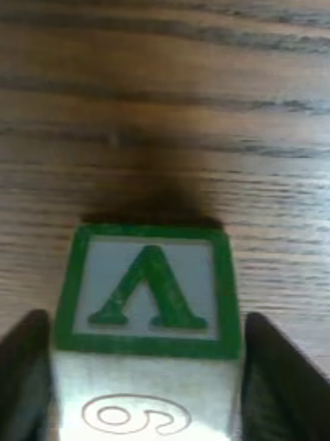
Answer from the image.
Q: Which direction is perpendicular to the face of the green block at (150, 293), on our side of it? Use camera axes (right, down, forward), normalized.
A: [0.00, -0.65, -0.76]
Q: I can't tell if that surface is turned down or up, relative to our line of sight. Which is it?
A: Up
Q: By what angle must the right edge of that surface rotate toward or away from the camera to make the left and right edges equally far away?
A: Turn it 2° away from the camera
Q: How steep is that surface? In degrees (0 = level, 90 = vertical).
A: 81°
